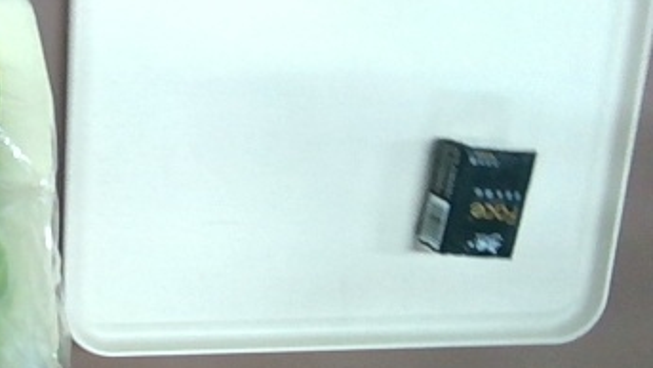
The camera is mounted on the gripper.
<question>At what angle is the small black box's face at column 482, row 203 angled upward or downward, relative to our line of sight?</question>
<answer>20° down</answer>
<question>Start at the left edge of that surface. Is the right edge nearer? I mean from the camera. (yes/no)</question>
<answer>no</answer>
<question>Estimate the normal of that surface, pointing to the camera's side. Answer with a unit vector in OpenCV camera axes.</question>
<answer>[0.38, 0.28, -0.88]</answer>
